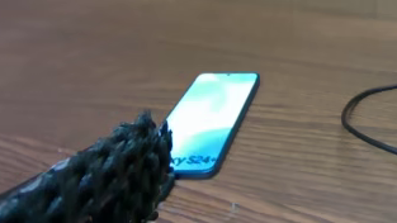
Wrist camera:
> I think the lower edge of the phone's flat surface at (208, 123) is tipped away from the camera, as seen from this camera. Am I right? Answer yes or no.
no
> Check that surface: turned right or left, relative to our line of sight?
left
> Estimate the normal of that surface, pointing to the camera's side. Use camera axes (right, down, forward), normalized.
[-0.20, -0.81, -0.54]
